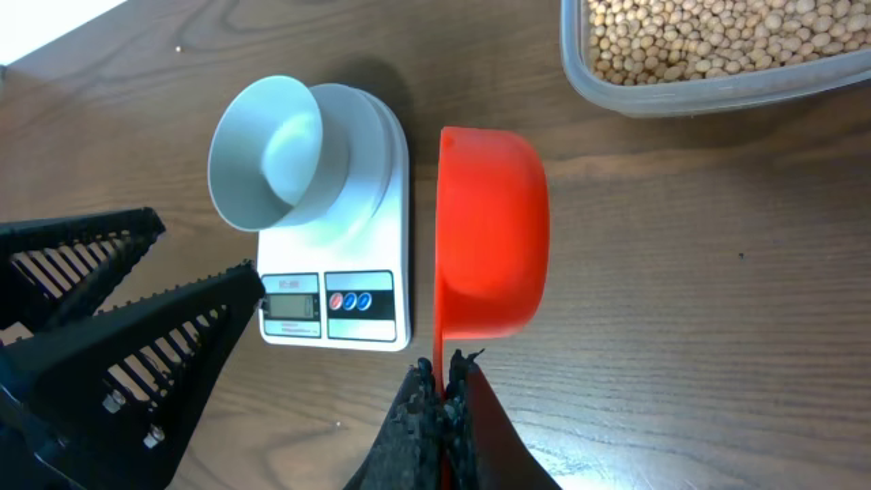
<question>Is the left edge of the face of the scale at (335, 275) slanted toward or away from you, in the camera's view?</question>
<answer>Away from me</answer>
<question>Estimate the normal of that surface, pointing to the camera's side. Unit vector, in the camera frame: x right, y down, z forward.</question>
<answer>x=-0.44, y=0.02, z=-0.90</answer>
